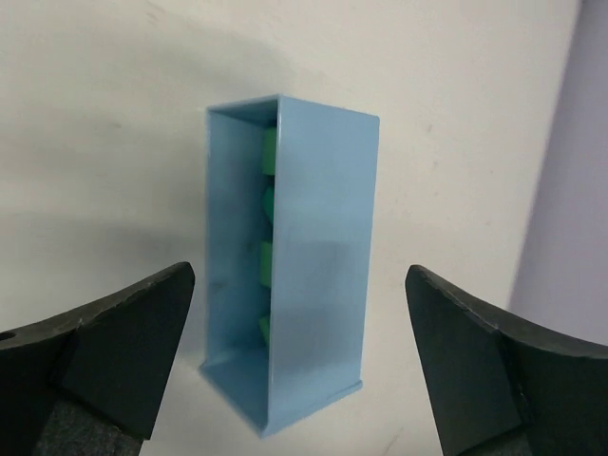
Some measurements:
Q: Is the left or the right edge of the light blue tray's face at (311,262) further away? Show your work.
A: Normal (right, down, forward): x=0.62, y=0.16, z=-0.77
Result: The right edge.
